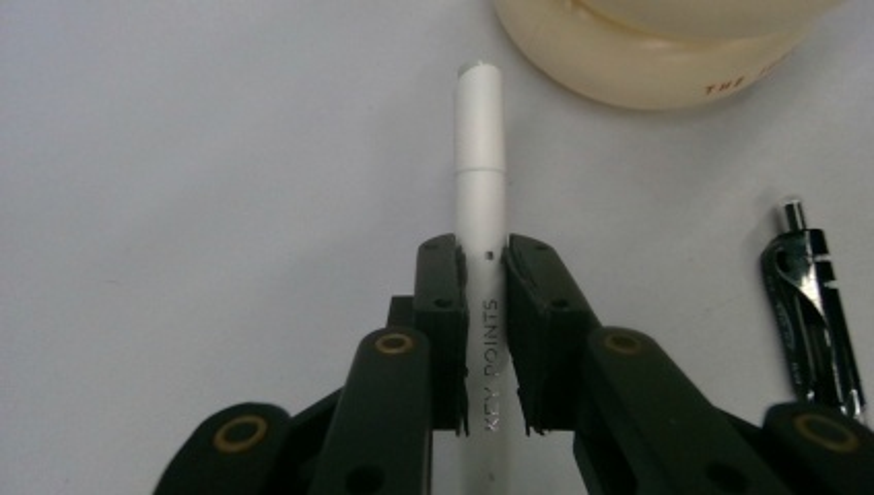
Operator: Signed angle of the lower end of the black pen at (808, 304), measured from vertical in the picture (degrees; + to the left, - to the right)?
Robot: -13
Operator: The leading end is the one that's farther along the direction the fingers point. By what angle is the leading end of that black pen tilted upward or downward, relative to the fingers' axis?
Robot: 60 deg up
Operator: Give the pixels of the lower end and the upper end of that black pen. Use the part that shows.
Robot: (833, 417) and (785, 201)
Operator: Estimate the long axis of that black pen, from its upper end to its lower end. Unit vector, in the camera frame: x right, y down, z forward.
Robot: [0.04, 0.97, -0.22]
